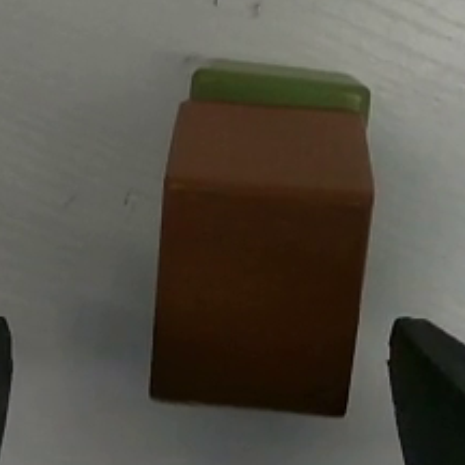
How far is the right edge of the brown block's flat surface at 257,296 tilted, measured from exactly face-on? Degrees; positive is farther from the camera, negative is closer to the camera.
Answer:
2
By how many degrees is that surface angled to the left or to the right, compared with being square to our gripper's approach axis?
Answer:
2° left
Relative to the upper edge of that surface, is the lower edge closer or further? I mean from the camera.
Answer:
further
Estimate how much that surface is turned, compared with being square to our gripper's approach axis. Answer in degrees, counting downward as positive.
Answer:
-34
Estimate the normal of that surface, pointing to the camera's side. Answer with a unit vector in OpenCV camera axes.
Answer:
(0.00, 0.29, -0.96)
